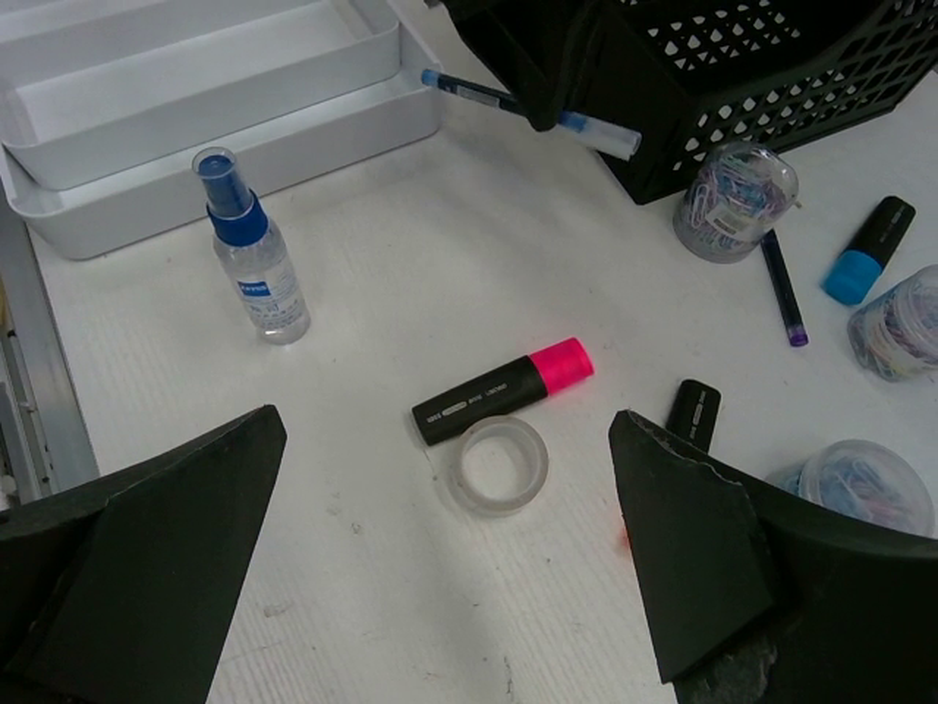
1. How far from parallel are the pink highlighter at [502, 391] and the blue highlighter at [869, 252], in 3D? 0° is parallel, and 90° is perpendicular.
24 deg
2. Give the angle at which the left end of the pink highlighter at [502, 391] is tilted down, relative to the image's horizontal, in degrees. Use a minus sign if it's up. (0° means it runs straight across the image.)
23
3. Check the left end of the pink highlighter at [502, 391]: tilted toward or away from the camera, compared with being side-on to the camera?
toward the camera
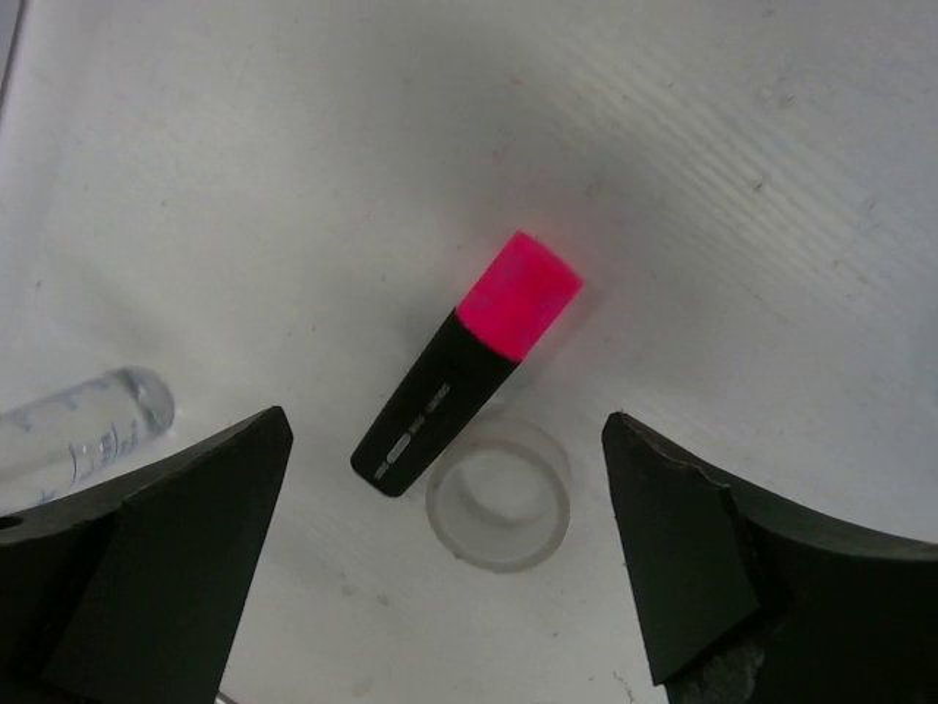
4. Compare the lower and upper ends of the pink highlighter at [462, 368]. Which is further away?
the lower end
